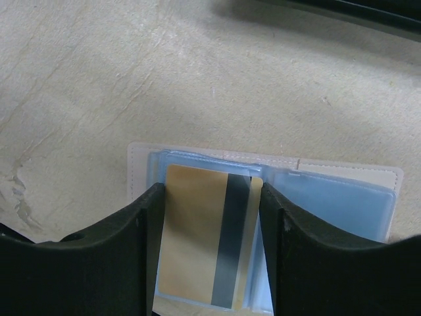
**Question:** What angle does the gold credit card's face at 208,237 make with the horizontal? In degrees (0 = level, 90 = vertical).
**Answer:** 2°.

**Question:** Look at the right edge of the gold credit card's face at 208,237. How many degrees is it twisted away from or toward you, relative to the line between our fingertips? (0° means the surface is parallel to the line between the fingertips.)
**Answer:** Toward by 6°.

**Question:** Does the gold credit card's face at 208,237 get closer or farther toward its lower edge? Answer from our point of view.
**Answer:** Farther.

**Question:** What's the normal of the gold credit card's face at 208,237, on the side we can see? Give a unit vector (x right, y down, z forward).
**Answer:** x=-0.13, y=0.21, z=-0.97

